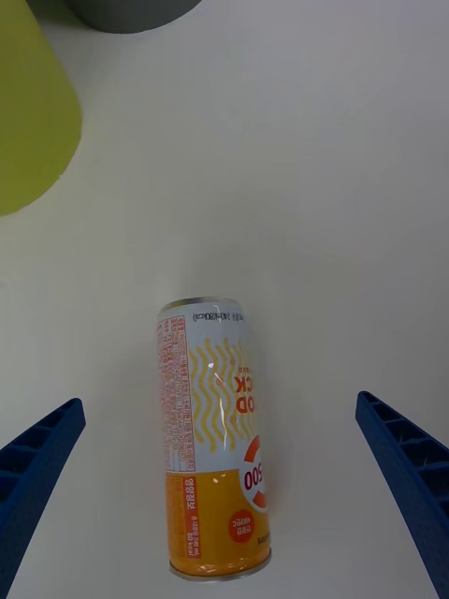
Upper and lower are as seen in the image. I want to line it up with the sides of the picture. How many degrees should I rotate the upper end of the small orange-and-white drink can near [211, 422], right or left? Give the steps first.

Ends: upper [199, 297]; lower [227, 577]
Result: turn it 6° right

